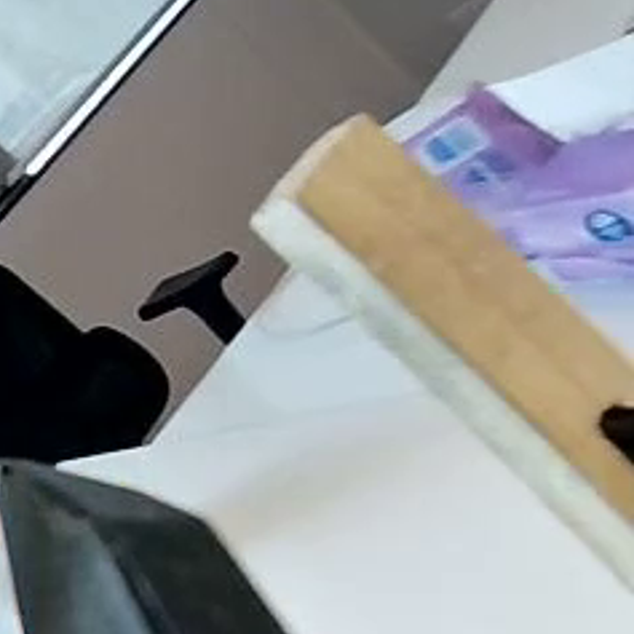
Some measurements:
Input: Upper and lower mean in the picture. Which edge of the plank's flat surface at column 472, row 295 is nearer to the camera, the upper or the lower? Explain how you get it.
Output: Normal (right, down, forward): [0.41, -0.35, -0.84]
Result: Lower.
